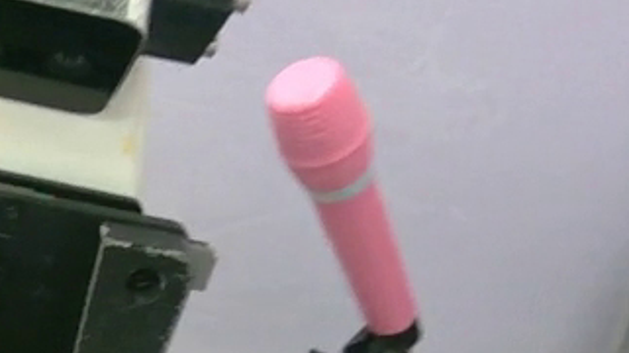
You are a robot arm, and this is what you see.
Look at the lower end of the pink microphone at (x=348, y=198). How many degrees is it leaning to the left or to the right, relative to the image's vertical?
21° right
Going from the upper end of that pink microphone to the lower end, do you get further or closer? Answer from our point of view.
further
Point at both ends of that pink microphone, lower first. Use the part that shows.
(x=400, y=334) and (x=295, y=62)
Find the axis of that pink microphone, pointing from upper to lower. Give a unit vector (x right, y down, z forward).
[0.28, 0.64, 0.71]
